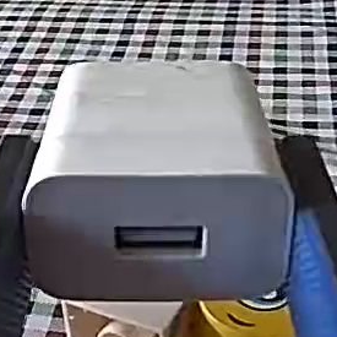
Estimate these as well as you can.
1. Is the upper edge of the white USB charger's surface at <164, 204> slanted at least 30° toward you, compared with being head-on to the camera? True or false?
false
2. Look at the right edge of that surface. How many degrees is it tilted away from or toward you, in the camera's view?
toward me by 1°
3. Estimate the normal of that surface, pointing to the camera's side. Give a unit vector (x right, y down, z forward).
(-0.01, 0.32, -0.95)
